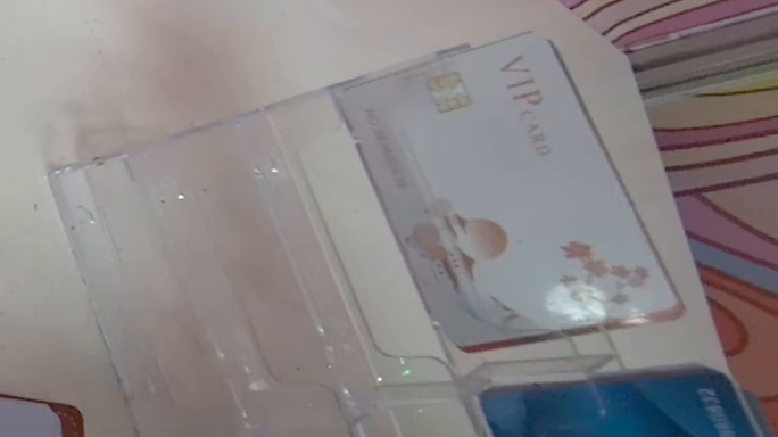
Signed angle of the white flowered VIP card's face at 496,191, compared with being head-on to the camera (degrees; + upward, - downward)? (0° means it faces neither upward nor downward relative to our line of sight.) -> -6
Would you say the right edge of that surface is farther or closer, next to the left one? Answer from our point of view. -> Farther
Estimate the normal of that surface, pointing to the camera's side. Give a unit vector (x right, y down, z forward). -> (0.24, 0.13, -0.96)
